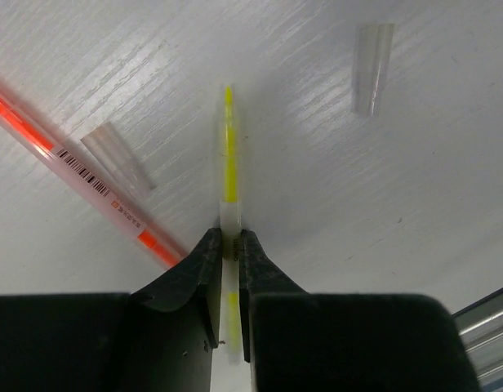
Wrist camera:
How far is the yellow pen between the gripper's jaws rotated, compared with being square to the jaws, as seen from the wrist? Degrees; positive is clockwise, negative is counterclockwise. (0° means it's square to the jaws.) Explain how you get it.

Ends: upper <227, 86>; lower <234, 358>
Axis, lower to upper (right, down, forward): (0.00, -0.94, -0.33)
Fingers: (-0.02, -0.77, 0.64)
Result: 0

